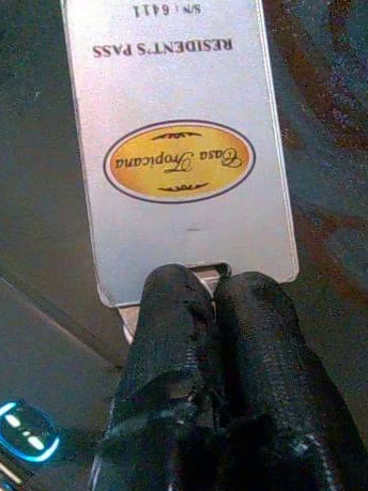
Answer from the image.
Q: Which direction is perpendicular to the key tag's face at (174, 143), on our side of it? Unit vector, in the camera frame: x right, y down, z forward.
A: (0.11, -0.10, -0.99)
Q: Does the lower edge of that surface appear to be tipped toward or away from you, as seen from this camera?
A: Toward
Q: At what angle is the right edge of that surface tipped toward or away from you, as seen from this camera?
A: 6 deg away
